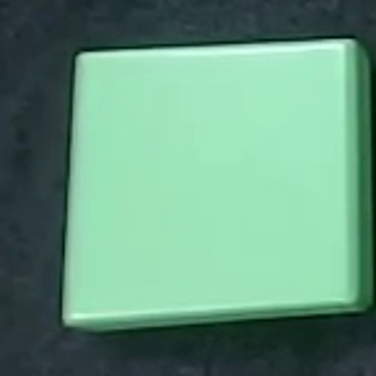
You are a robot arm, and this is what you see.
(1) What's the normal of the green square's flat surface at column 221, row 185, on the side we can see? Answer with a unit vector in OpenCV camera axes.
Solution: [-0.36, -0.20, -0.91]
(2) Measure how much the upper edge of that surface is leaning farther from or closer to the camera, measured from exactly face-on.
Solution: 13 deg farther
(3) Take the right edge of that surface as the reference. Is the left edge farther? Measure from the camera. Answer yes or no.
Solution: yes
